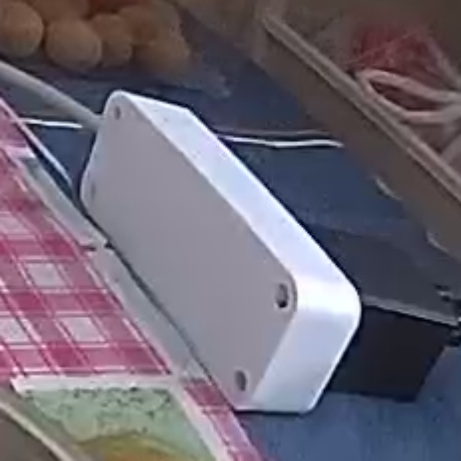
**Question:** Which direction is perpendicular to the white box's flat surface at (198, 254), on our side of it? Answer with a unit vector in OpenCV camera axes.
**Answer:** x=-0.74, y=-0.11, z=-0.67

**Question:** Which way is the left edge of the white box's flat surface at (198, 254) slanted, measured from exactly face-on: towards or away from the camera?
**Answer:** Away

